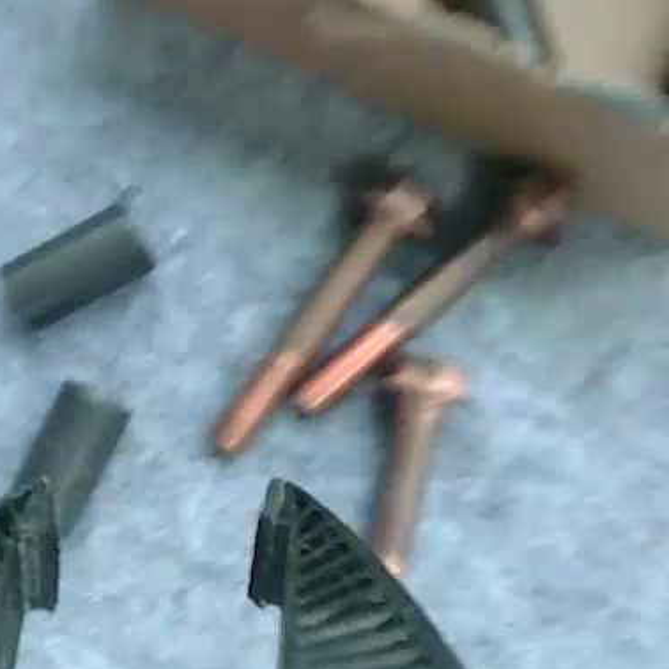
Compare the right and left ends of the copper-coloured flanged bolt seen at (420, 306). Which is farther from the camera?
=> The right end.
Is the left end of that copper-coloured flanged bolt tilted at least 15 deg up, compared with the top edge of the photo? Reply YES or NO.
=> NO
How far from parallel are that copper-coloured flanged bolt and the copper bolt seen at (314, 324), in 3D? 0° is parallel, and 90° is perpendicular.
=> 14 deg.
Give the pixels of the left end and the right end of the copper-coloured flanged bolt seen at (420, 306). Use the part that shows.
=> (297, 407) and (560, 192)
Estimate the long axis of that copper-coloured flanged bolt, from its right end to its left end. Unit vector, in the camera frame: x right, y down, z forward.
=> [-0.76, 0.65, -0.08]
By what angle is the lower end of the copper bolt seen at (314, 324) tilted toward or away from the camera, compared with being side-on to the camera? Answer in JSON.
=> {"direction": "toward", "degrees": 4}
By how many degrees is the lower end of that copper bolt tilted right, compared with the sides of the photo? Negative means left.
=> -36
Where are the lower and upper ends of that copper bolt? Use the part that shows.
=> (220, 453) and (416, 185)
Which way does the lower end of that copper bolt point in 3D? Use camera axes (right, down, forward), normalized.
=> [-0.58, 0.81, -0.07]
